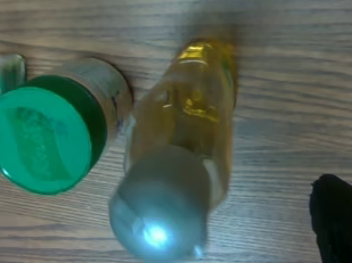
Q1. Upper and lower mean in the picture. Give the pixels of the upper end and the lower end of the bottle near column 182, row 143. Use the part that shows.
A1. column 210, row 38 and column 149, row 261

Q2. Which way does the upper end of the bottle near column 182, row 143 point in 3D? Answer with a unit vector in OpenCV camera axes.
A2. x=0.19, y=-0.59, z=0.79

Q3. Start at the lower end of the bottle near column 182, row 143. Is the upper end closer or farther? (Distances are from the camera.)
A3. farther

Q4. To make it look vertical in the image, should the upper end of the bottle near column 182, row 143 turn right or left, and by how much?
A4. turn it left by 15°

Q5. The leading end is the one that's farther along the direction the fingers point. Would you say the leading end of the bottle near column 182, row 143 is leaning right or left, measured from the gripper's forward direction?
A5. right

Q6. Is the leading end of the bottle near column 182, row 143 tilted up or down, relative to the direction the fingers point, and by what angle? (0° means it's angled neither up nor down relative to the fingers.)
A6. up by 1°

